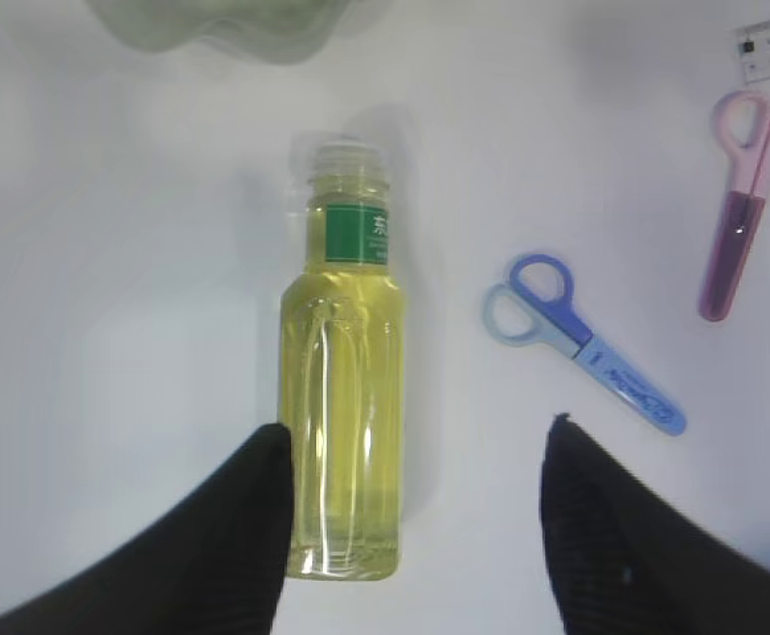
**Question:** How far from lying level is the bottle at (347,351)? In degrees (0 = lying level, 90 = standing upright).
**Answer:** 2 degrees

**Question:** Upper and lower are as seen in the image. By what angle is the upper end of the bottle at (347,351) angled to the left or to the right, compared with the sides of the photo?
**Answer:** 0 degrees

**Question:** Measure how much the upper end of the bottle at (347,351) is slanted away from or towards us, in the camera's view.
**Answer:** towards by 3 degrees

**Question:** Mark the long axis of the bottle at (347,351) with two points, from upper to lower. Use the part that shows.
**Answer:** (347,135) and (345,581)

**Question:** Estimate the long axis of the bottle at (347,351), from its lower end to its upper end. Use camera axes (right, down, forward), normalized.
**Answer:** x=0.00, y=-1.00, z=0.00

